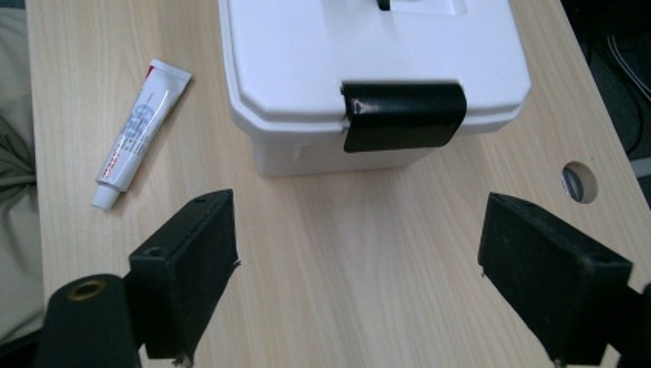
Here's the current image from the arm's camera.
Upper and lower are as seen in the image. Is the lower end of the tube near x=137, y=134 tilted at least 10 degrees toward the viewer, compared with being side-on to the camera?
yep
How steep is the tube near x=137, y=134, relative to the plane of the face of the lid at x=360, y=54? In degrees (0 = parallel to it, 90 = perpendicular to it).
5 degrees
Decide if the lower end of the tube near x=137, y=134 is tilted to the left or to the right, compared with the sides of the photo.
left
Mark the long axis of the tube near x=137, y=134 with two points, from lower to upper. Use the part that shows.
x=96, y=207 and x=176, y=65
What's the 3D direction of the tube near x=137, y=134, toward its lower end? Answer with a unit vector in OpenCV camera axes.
(-0.26, 0.89, -0.38)
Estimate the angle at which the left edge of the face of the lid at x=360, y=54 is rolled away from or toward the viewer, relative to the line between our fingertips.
toward by 12 degrees
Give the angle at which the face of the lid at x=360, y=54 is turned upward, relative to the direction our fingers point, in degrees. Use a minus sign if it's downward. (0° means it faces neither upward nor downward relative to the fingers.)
32
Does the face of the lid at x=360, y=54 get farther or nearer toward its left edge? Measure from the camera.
nearer
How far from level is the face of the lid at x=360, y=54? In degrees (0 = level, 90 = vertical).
1 degree
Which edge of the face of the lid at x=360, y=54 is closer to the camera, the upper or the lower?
lower
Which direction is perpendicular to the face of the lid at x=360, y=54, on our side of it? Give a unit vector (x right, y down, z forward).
(0.22, -0.23, -0.95)
